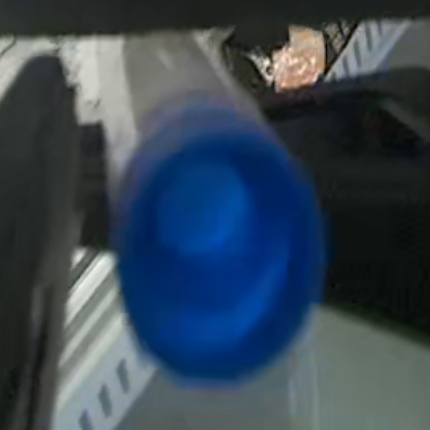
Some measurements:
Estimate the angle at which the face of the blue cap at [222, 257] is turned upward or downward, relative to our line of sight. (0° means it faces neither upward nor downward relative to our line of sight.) 13° down
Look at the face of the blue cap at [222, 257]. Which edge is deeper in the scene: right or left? right
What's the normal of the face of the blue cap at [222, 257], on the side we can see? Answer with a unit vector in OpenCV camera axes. (0.17, 0.20, -0.96)
